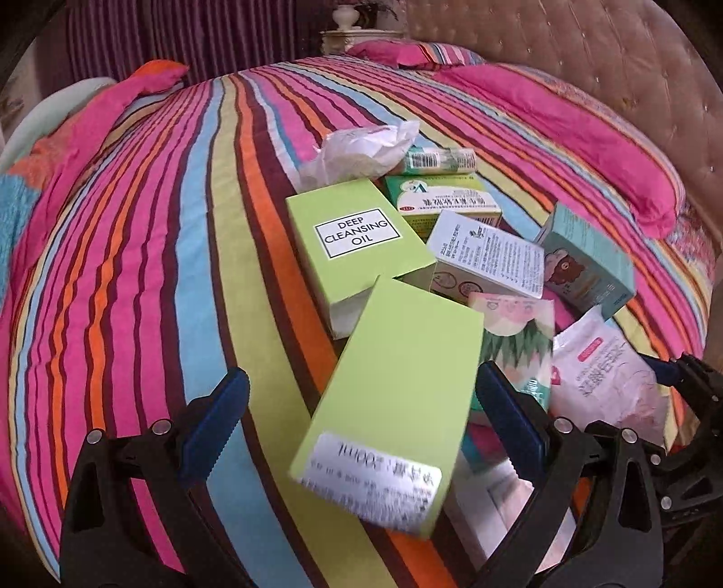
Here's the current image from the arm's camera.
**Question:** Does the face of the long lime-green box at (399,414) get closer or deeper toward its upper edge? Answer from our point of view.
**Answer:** deeper

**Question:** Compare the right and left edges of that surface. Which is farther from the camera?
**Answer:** the right edge

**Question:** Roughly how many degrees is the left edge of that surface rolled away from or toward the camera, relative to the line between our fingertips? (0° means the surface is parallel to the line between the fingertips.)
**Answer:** toward the camera by 4°

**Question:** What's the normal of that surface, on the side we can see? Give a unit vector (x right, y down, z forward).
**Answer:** (0.08, -0.58, -0.81)

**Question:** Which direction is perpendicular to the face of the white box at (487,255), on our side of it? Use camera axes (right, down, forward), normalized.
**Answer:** (-0.01, -0.55, -0.83)

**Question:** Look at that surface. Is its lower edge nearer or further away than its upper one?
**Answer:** nearer

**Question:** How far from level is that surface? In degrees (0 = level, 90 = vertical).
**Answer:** 2°

